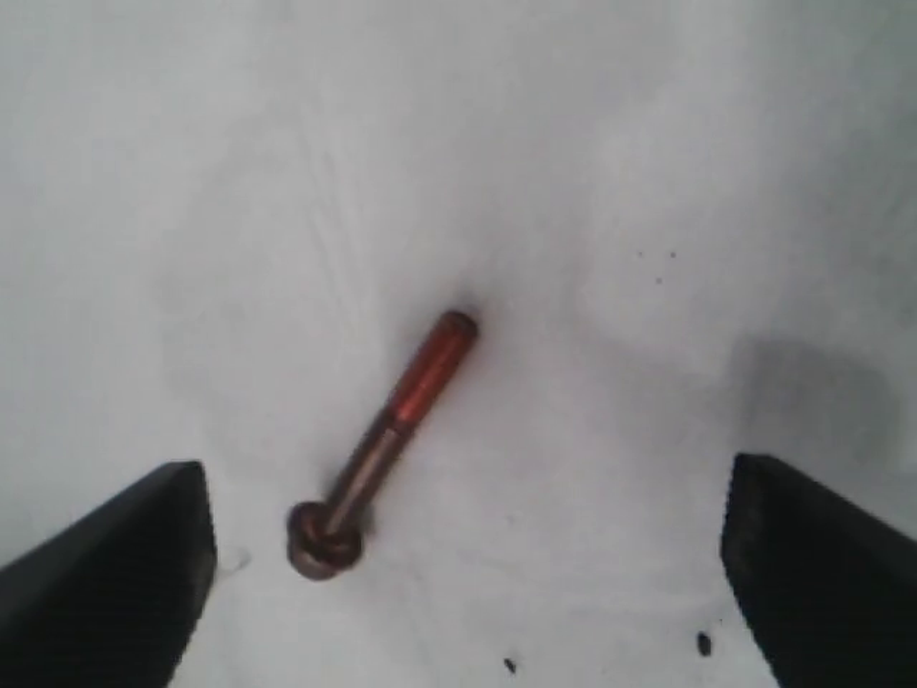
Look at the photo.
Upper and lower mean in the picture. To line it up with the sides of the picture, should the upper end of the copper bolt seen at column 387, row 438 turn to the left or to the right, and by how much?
Turn it 32 degrees left
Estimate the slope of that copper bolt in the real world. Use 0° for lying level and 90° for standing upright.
1 degree
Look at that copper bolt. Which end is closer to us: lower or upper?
Upper
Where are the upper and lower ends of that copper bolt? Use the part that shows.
column 464, row 314 and column 302, row 574
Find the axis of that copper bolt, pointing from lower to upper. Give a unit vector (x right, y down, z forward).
x=0.49, y=-0.78, z=-0.40
